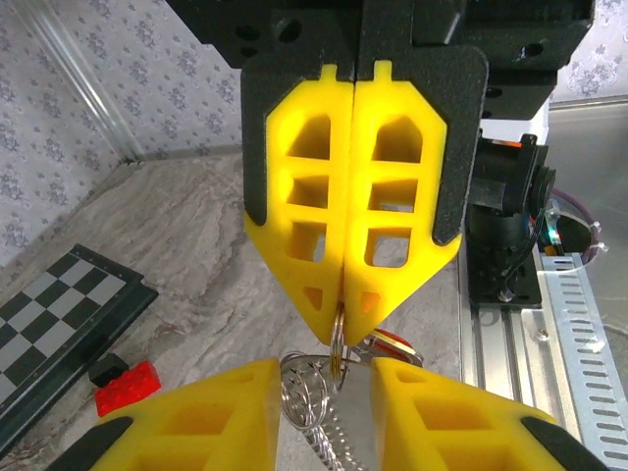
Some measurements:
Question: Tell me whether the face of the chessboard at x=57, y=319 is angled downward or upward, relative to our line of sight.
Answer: Upward

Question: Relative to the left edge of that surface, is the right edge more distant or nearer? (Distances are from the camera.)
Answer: Nearer

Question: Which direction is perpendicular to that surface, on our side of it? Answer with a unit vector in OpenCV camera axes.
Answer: [-0.23, -0.70, -0.68]

